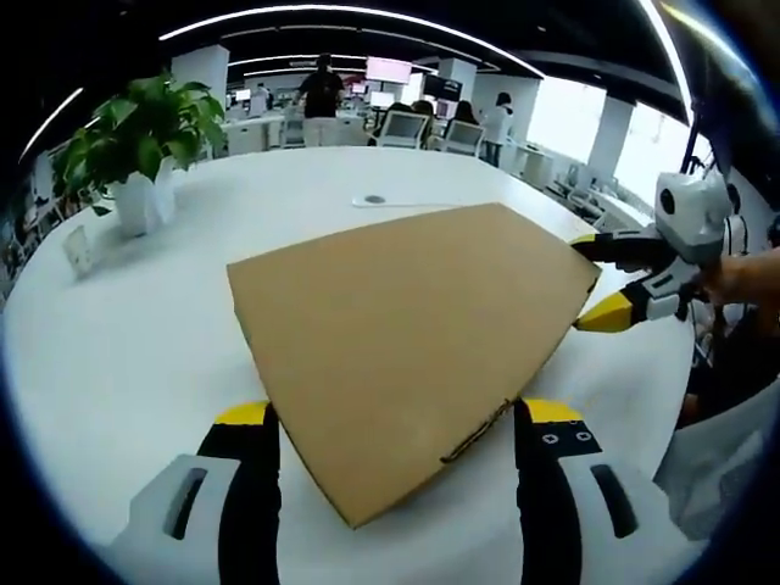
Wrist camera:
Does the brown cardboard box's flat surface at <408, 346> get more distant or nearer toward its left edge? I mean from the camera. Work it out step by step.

Normal (right, down, forward): [0.12, -0.72, -0.68]
Result: nearer

